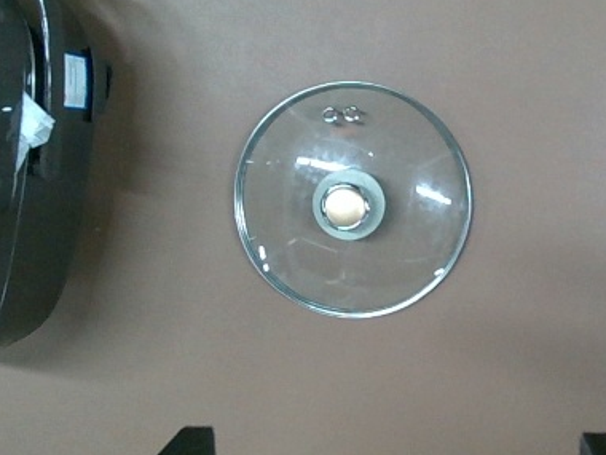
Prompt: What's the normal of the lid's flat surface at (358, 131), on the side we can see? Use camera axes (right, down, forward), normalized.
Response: x=-0.18, y=0.13, z=-0.97

